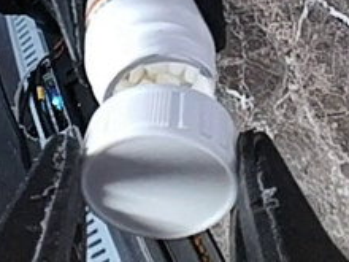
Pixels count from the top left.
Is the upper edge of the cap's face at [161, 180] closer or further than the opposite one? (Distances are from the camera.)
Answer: Closer
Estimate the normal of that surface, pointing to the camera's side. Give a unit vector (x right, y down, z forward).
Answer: x=0.01, y=0.62, z=-0.79
